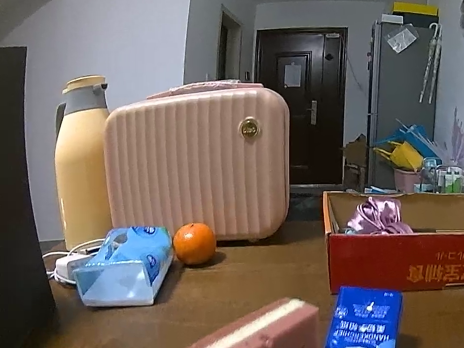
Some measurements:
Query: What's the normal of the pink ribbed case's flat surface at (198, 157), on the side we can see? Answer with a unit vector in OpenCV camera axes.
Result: [-0.22, 0.15, -0.96]
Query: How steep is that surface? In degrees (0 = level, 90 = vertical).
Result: 89 degrees
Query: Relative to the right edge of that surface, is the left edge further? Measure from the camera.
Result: yes
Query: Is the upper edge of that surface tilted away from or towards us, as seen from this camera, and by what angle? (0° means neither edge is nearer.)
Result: 6 degrees towards us
